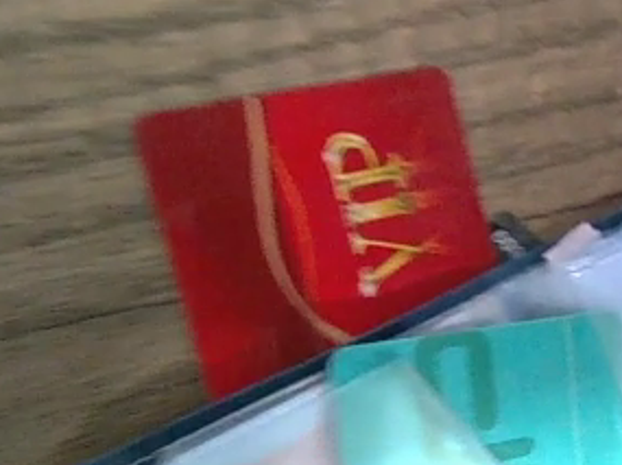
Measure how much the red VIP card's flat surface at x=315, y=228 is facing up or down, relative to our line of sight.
Up by 3 deg.
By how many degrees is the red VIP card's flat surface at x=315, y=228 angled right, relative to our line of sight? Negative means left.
4
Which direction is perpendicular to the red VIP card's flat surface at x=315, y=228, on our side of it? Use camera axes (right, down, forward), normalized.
[0.07, -0.05, -1.00]
